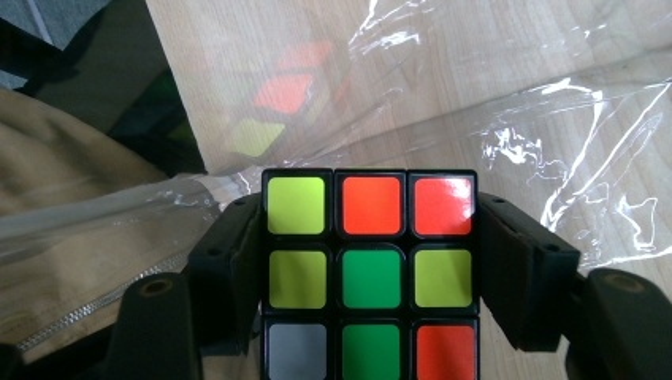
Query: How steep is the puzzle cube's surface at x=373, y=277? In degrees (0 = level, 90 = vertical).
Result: 17 deg.
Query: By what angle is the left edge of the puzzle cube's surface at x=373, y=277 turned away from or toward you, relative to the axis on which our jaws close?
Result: 0 deg.
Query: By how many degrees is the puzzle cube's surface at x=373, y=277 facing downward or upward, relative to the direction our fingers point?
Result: 25 deg upward.
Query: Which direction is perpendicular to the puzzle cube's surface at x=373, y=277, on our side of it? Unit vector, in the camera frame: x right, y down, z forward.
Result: [0.01, -0.13, -0.99]
